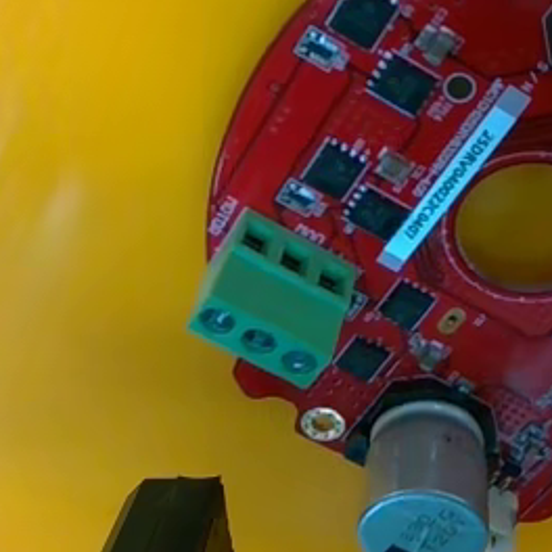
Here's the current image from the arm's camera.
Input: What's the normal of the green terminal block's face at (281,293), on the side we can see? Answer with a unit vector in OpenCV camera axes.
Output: (0.43, -0.50, -0.76)
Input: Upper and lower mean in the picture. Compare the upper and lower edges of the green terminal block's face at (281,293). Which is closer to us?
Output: the lower edge
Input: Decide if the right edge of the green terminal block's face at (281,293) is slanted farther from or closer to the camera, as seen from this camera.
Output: farther from the camera
